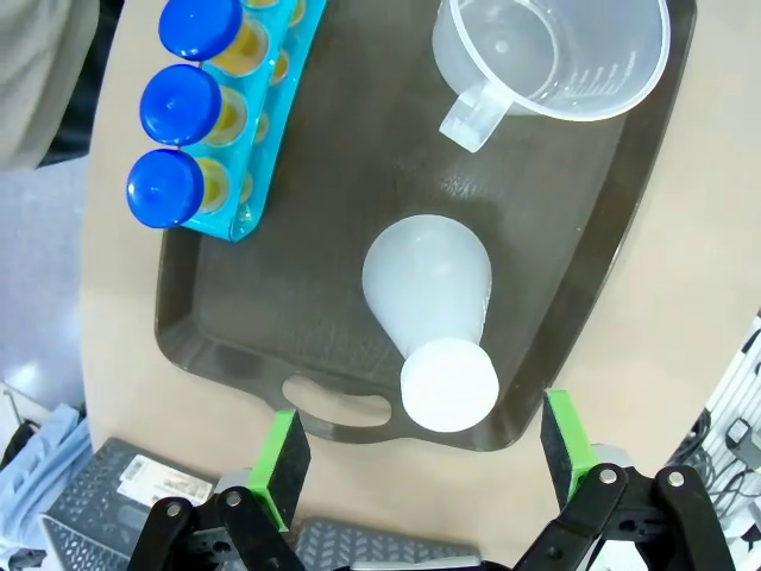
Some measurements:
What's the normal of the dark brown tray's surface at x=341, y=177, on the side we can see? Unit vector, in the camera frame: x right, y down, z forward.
[-0.03, 0.37, -0.93]
